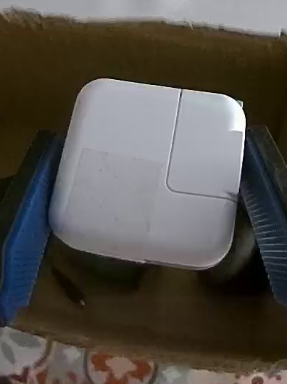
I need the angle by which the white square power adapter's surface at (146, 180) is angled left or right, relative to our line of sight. left by 1°
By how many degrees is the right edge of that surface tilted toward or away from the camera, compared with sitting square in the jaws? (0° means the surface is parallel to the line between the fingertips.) 0°
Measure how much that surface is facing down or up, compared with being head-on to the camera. up by 12°
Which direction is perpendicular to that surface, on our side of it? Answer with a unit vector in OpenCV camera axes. [-0.02, -0.18, -0.98]
